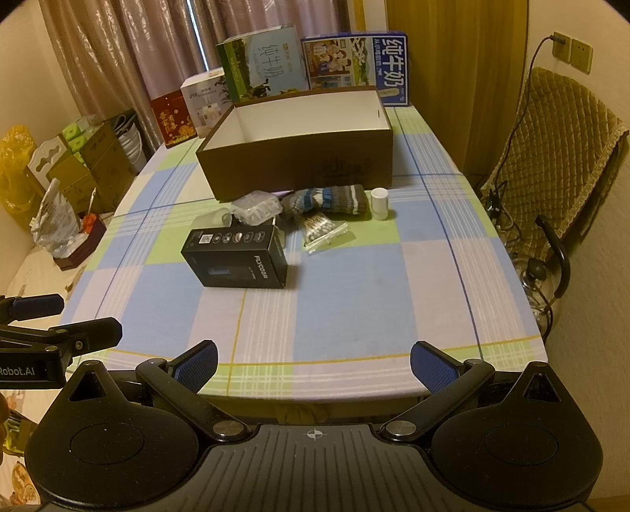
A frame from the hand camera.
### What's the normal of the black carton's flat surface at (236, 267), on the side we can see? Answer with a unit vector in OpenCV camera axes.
x=-0.13, y=0.73, z=-0.67

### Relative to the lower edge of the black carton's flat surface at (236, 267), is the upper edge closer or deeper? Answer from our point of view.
Closer

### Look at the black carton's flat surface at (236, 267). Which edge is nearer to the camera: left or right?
The right edge

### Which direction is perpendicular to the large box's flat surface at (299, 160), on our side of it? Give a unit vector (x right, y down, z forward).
x=-0.07, y=0.77, z=-0.64

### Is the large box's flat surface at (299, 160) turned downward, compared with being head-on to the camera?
Yes

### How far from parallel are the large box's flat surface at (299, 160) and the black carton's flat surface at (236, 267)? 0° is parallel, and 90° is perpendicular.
4 degrees

